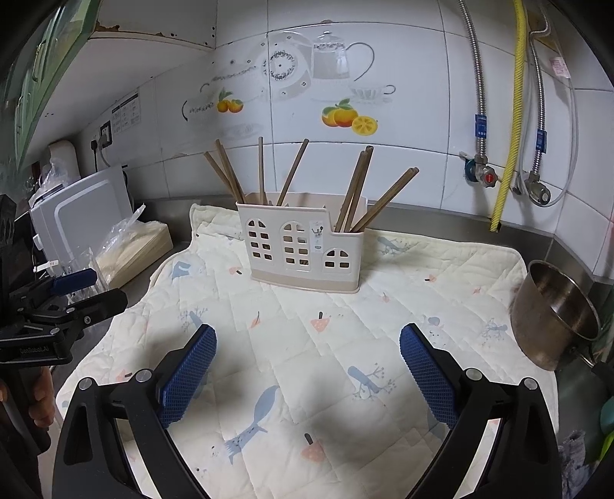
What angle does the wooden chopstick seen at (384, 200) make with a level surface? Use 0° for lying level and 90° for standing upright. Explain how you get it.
Ends: upper (416, 167); lower (352, 233)
Axis, lower to upper (right, down, forward): x=0.36, y=-0.47, z=-0.81
Up: x=-0.04, y=-0.87, z=-0.49
Result: 52°.
